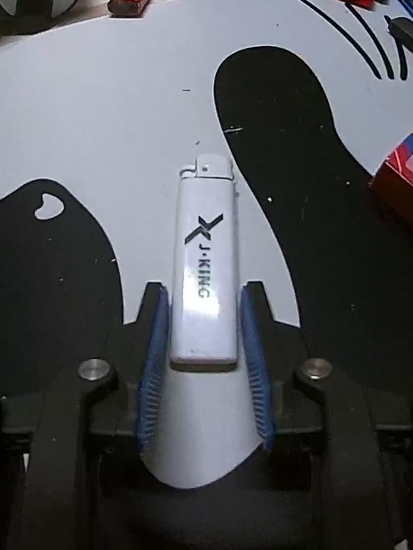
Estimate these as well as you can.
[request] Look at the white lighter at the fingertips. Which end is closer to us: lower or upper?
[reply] the lower end
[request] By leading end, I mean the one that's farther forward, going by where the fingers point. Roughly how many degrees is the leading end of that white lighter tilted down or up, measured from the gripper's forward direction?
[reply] up by 40°
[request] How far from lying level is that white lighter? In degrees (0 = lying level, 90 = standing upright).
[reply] 2°
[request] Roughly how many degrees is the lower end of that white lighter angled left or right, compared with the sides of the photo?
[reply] 0°
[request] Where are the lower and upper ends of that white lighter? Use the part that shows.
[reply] [205, 369] and [203, 154]
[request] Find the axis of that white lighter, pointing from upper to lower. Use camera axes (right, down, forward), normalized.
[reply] x=0.01, y=0.92, z=-0.40
